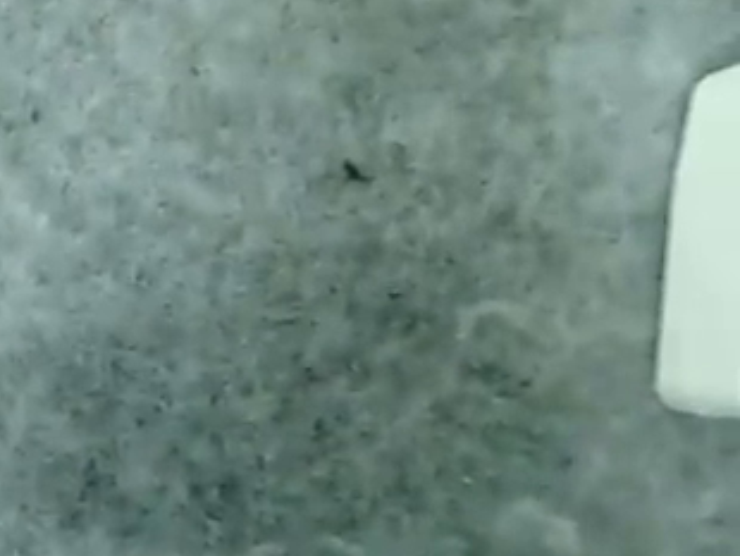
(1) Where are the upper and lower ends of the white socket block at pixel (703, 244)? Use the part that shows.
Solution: (712, 69) and (694, 415)
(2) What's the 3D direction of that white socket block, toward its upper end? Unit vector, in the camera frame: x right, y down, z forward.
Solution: (0.07, -0.99, 0.16)
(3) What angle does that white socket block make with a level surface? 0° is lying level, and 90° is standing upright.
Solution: 5 deg.
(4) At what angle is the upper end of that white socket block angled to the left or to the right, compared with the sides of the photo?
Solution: 3 deg to the right.
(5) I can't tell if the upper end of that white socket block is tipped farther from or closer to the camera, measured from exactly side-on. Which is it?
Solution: Farther from the camera.
